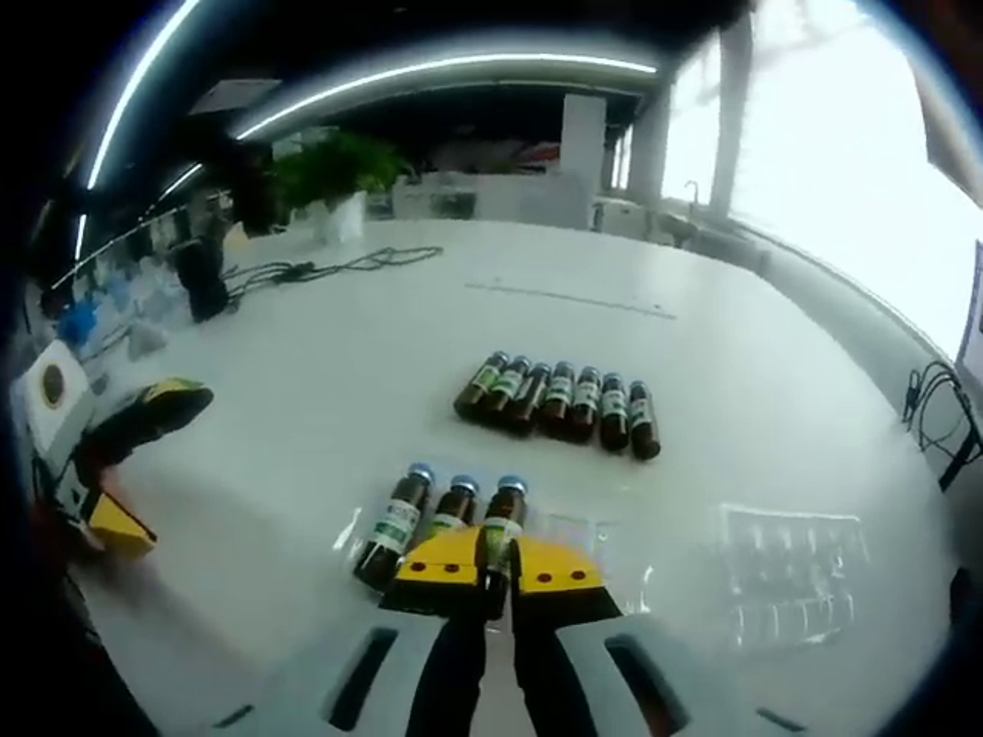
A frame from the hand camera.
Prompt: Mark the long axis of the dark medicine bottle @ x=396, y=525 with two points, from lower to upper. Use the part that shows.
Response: x=369, y=586 and x=425, y=464

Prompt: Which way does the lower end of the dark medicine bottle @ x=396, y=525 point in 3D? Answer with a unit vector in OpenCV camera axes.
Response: [-0.23, 0.54, -0.81]

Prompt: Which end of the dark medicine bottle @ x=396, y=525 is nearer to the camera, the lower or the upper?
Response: lower

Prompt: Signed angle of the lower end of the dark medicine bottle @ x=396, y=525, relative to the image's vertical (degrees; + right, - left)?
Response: -25

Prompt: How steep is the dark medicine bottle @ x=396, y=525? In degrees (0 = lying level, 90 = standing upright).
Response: 0 degrees

